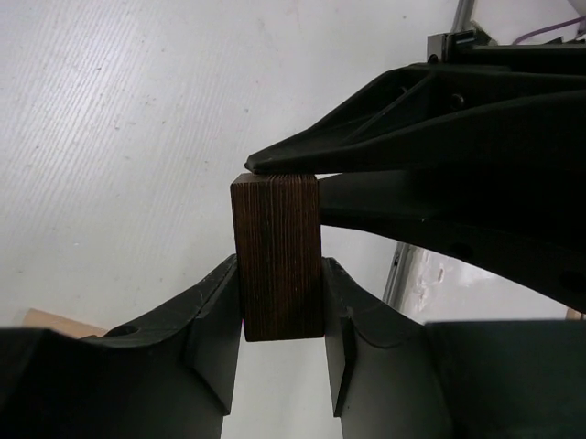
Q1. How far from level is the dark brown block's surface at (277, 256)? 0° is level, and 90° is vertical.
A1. 29 degrees

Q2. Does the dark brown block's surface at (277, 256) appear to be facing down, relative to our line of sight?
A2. yes

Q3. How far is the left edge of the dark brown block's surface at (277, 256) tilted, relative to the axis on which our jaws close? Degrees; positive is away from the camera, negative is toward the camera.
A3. -2

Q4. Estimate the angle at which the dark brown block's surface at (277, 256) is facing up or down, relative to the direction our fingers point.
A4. up by 40 degrees

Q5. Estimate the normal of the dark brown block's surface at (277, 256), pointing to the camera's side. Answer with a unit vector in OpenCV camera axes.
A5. [0.02, 0.18, -0.98]

